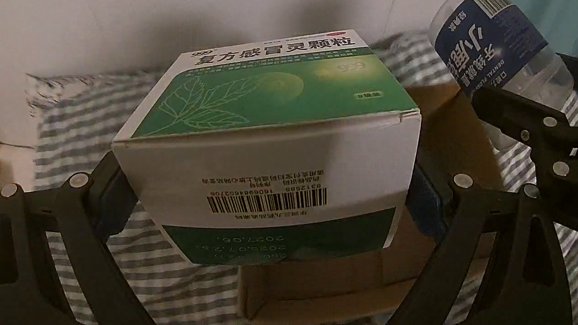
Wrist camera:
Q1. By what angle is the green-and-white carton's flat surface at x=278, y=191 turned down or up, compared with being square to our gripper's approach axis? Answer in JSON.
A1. {"direction": "down", "degrees": 2}

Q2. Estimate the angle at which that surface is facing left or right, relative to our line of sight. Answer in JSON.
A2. {"direction": "none", "degrees": 0}

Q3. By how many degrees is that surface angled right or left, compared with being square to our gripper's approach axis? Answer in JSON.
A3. {"direction": "left", "degrees": 2}

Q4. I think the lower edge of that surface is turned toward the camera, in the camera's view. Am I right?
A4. No.

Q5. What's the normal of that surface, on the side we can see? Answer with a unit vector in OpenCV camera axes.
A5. x=0.03, y=0.66, z=-0.75

